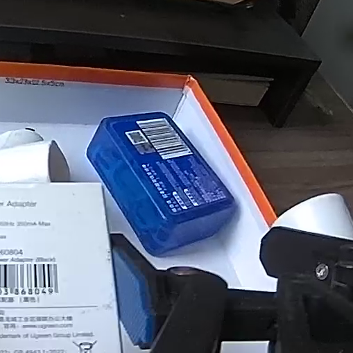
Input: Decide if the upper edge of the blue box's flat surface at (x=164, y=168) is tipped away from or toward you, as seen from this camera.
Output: away
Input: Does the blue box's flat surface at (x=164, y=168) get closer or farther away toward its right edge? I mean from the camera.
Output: farther away
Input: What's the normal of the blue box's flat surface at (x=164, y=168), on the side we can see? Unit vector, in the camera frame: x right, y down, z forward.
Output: x=0.38, y=-0.66, z=-0.64
